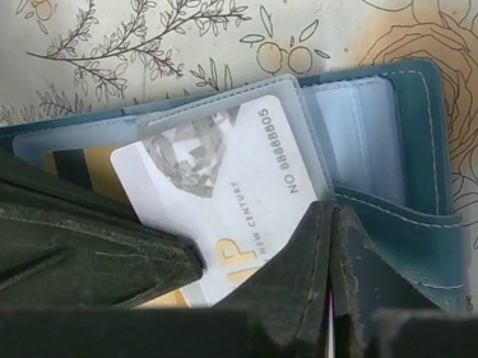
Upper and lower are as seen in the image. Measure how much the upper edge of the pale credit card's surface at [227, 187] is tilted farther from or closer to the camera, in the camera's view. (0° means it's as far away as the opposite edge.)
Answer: 17° closer.
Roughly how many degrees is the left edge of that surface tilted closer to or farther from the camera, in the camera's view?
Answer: 25° farther.
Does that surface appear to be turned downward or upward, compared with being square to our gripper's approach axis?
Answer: Up.
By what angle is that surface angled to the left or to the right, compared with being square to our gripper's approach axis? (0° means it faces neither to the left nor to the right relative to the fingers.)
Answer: 16° left.
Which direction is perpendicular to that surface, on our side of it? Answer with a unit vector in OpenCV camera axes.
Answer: (-0.39, 0.26, -0.89)
